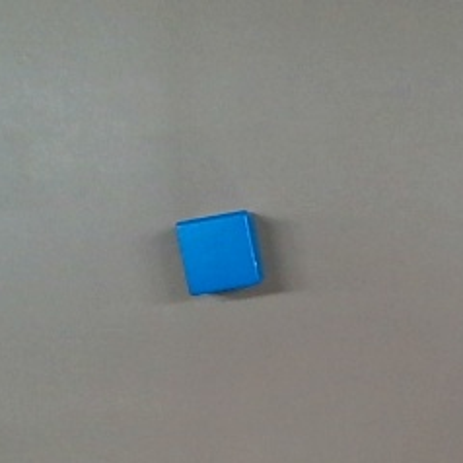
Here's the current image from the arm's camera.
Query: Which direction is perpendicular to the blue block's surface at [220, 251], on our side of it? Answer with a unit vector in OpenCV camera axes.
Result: [-0.13, 0.04, -0.99]
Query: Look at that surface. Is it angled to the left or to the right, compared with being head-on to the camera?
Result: To the left
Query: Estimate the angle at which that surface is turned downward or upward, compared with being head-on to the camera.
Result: 4 degrees downward
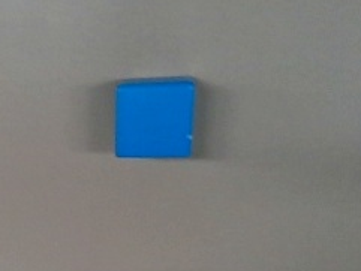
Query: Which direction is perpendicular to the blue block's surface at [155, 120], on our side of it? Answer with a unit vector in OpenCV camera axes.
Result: [-0.02, 0.20, -0.98]
